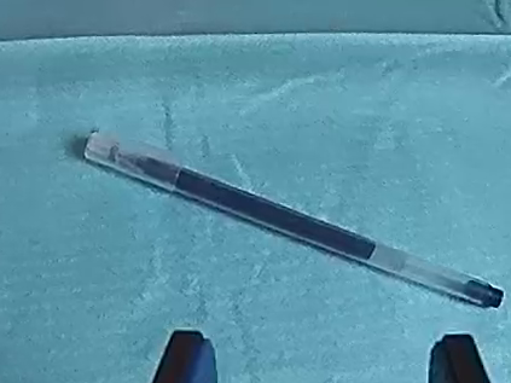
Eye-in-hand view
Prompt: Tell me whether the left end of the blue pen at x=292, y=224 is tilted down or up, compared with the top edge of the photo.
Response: Up.

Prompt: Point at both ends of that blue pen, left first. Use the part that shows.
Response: x=85, y=142 and x=501, y=301

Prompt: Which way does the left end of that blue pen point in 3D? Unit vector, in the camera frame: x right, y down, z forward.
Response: [-0.93, -0.36, 0.02]

